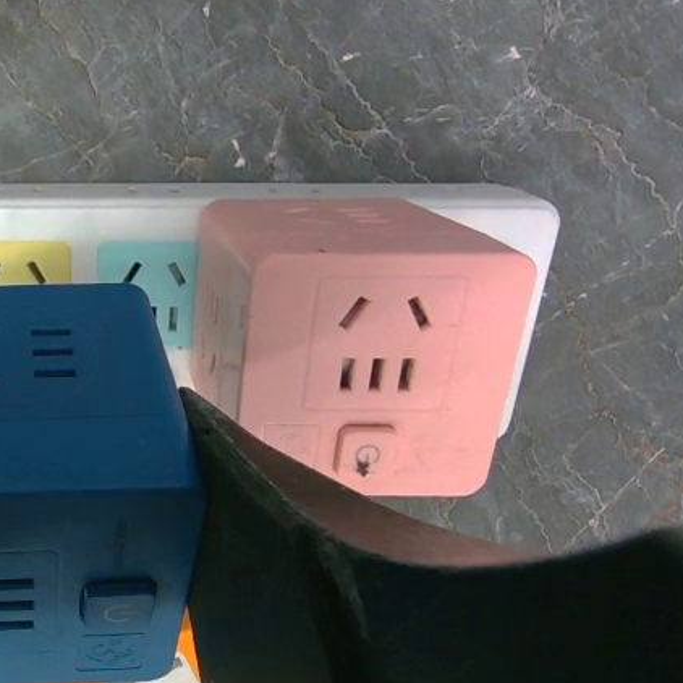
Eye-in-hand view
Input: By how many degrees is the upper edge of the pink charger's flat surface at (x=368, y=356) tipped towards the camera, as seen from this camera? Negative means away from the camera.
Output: 25
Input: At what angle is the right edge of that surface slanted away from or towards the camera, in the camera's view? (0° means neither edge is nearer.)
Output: 23° away.
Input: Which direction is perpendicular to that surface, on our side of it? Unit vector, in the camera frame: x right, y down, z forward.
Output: (0.34, 0.37, -0.87)
